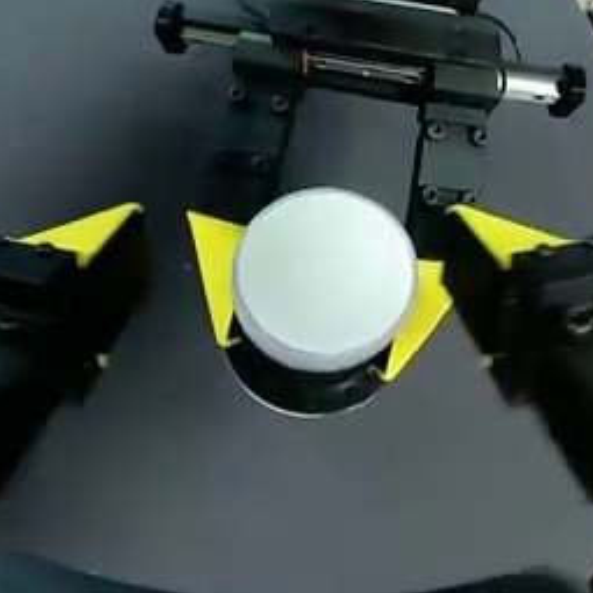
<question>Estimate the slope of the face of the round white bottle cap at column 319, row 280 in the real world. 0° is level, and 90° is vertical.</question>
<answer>1 degree.</answer>
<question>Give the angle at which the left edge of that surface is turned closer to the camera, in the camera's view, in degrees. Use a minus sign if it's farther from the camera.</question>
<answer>2</answer>
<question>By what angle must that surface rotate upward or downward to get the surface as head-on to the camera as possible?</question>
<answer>Turn it downward by 14 degrees.</answer>
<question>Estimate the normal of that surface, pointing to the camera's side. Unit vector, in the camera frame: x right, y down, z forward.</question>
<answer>x=-0.01, y=-0.21, z=-0.98</answer>
